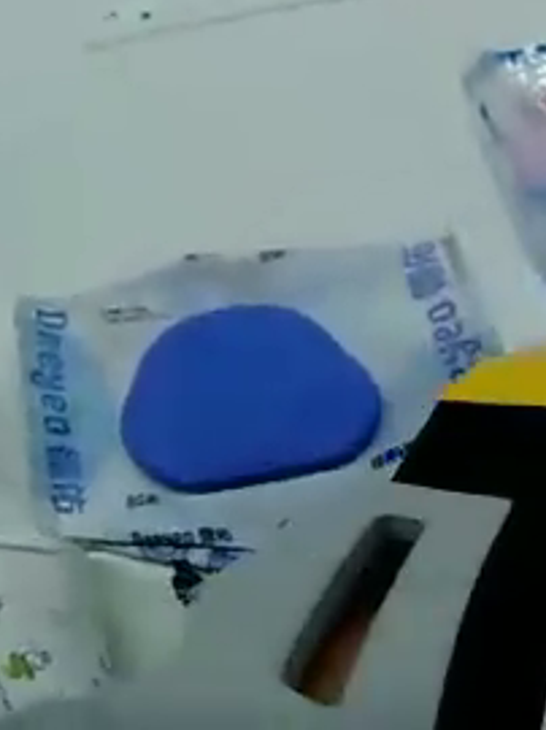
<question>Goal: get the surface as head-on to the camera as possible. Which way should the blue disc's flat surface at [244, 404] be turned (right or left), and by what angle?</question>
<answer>turn it 18 degrees right</answer>
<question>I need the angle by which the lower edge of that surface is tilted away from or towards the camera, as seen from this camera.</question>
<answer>16 degrees towards the camera</answer>
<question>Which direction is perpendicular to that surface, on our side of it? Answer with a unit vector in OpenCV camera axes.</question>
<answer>(-0.25, -0.33, -0.91)</answer>
